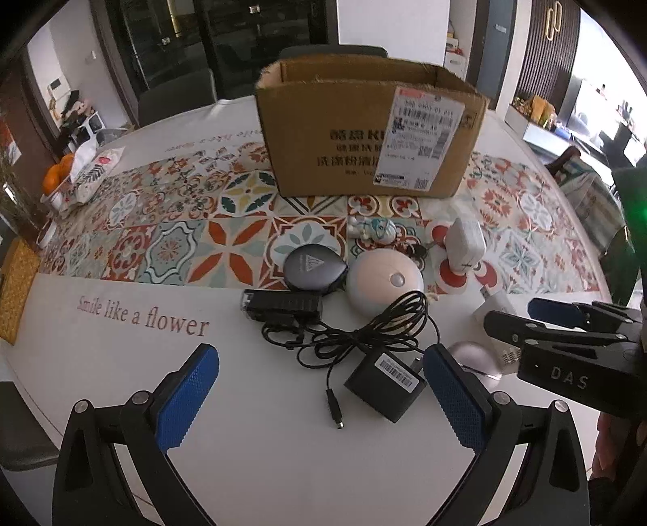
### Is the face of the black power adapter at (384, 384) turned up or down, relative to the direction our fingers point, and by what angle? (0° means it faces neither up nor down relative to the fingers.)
Up by 33°

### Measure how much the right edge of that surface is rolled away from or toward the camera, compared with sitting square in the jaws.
Toward by 4°

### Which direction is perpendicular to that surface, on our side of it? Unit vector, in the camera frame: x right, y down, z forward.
(-0.05, -0.35, -0.93)

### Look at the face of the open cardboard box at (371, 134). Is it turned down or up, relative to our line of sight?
Down

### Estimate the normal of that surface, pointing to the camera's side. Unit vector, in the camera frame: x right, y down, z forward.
(-0.02, 0.86, -0.51)

